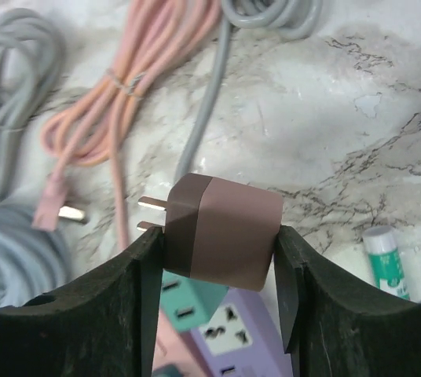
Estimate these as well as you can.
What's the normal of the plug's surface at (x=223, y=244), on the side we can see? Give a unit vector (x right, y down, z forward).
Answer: x=-0.18, y=0.33, z=-0.93
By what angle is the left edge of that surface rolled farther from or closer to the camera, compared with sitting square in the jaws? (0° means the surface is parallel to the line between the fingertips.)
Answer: farther by 7 deg
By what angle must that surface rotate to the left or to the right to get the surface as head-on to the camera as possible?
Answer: turn it right by 9 deg
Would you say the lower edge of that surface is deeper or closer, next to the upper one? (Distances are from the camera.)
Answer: deeper
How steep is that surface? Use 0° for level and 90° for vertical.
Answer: 10 deg
